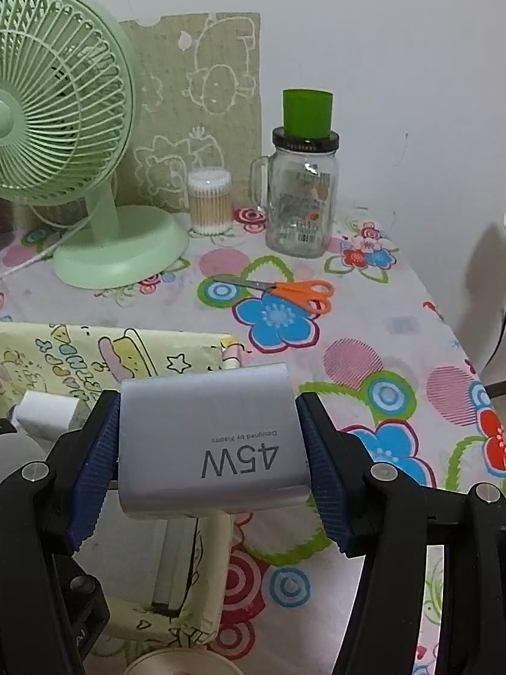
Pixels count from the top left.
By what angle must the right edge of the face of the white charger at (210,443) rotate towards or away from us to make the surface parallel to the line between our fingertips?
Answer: turn it 3° away from us
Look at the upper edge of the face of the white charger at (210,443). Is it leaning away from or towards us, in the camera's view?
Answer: away
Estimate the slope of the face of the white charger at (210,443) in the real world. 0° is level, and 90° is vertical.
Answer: 11°
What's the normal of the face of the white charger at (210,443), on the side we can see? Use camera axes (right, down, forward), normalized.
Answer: (0.05, -0.55, -0.83)
